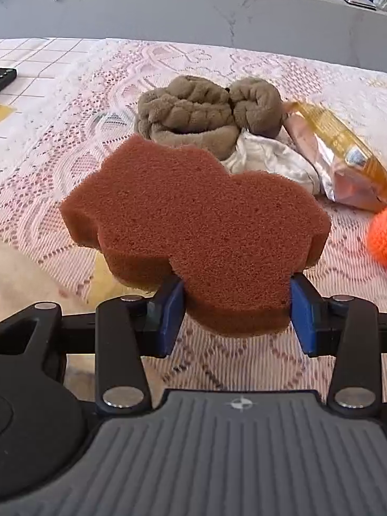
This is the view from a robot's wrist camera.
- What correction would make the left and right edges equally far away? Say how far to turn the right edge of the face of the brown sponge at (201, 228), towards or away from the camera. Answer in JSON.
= {"turn": "away", "degrees": 3}
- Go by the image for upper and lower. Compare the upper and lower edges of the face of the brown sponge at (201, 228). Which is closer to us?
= lower
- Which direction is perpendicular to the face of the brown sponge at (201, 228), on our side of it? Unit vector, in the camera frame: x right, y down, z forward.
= x=-0.06, y=-0.52, z=-0.85
